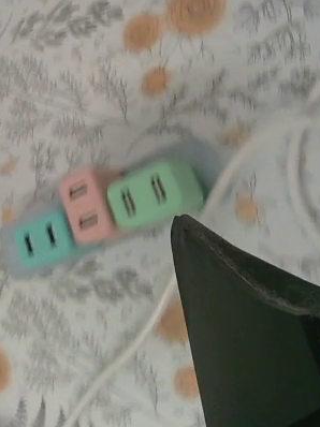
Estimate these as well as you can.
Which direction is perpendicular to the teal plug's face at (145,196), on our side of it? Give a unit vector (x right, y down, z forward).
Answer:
x=-0.37, y=0.03, z=-0.93
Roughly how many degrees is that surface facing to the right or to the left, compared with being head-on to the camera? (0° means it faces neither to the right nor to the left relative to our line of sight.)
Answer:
Left by 23°
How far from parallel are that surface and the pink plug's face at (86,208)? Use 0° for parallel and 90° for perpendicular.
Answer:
2°
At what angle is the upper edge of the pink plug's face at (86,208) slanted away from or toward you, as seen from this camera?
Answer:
Toward by 3°
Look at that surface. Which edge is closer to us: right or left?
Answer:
Right
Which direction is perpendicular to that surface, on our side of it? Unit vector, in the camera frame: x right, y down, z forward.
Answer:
x=-0.37, y=0.06, z=-0.92
